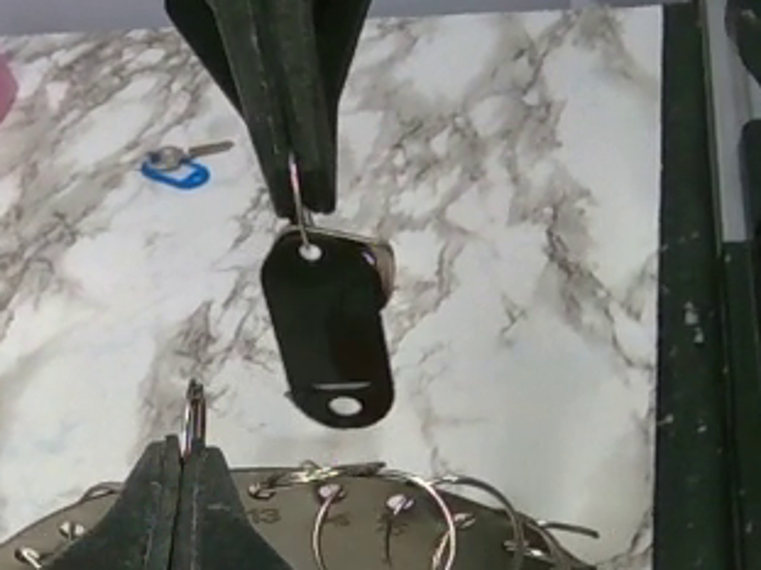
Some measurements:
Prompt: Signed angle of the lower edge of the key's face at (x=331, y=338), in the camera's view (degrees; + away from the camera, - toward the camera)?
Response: 41

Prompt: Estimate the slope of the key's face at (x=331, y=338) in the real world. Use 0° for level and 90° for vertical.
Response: 86°

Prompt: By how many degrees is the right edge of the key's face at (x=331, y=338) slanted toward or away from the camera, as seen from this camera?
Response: 7° toward

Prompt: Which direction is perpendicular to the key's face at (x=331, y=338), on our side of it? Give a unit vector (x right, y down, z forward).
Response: [-0.05, 0.61, -0.79]

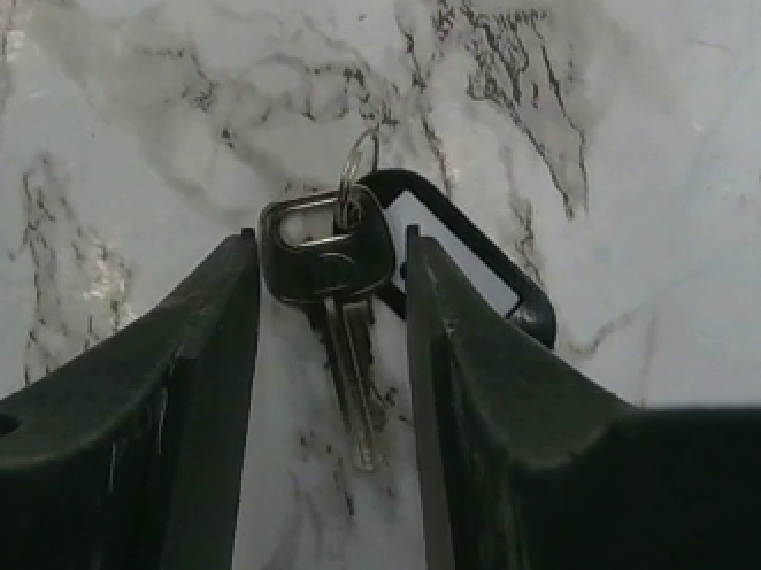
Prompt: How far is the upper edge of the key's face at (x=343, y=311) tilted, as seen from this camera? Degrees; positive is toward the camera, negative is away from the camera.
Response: 18

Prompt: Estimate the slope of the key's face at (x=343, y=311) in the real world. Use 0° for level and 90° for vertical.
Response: 9°

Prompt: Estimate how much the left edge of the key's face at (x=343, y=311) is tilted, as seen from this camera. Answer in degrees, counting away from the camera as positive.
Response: 5

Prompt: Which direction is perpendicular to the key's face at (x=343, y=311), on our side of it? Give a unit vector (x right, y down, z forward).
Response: [-0.04, 0.29, -0.96]

